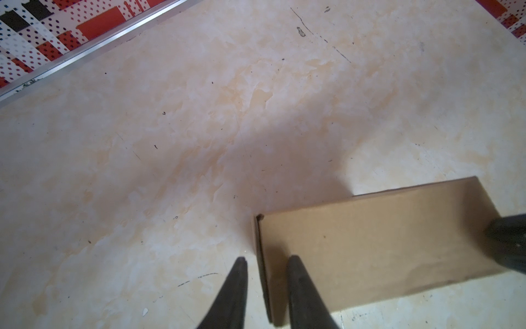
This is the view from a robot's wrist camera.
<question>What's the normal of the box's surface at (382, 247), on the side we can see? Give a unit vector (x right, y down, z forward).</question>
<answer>(0.07, -0.25, -0.97)</answer>
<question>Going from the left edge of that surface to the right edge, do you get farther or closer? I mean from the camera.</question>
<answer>Farther</answer>
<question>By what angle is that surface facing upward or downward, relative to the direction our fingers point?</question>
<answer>42° upward</answer>
